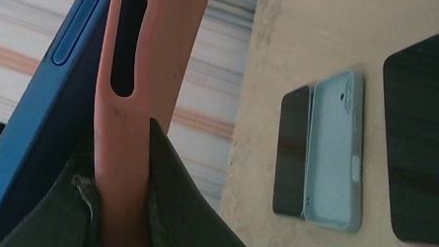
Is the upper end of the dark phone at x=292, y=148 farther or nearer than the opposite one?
Farther.
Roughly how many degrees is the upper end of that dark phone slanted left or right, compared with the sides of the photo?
Right by 4 degrees.
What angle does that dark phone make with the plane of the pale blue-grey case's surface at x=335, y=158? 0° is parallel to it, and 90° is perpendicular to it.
1 degree.
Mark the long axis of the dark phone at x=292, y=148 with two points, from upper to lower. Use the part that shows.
x=297, y=84 and x=287, y=216
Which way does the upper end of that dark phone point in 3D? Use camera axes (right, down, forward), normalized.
[0.18, -0.96, 0.23]
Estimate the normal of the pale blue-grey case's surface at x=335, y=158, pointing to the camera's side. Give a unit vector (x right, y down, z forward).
[-0.91, -0.27, -0.30]
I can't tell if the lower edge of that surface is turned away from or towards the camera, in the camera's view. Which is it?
Towards.
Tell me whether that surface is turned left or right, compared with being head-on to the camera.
Left.
